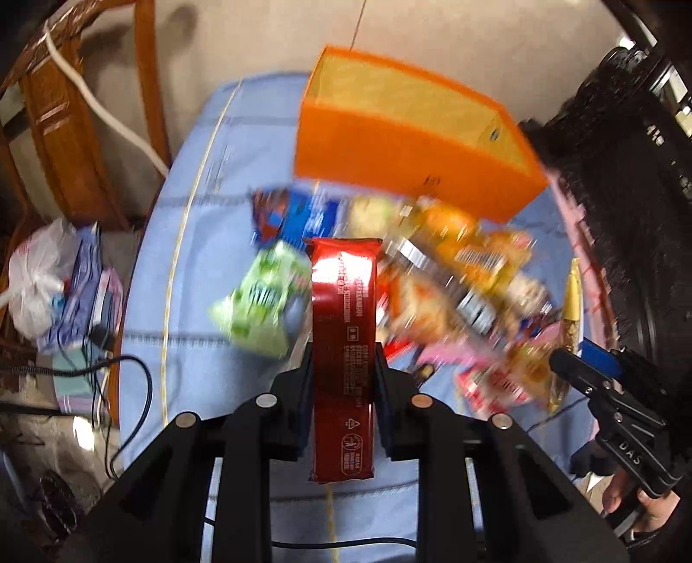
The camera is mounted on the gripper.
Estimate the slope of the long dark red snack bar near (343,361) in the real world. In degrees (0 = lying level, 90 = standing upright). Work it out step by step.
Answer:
Ends: upper (342,238); lower (343,482)
Axis, lower to upper (right, down, forward): [-0.01, -1.00, 0.06]
Up: [0.20, -0.35, -0.91]
Result: 17 degrees
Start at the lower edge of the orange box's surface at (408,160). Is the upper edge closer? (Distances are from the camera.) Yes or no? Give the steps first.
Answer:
Normal (right, down, forward): [-0.06, 0.93, -0.37]
Result: yes
